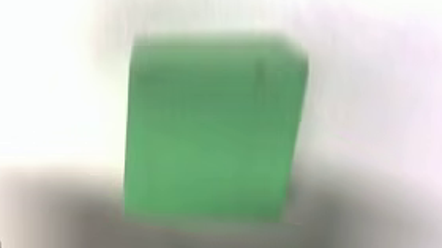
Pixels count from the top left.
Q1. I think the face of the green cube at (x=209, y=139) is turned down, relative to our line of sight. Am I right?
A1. Yes

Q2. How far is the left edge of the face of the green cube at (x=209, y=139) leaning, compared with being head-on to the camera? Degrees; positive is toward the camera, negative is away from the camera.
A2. 5

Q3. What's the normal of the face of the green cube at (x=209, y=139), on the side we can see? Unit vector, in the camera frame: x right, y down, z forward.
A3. (0.10, 0.25, -0.96)

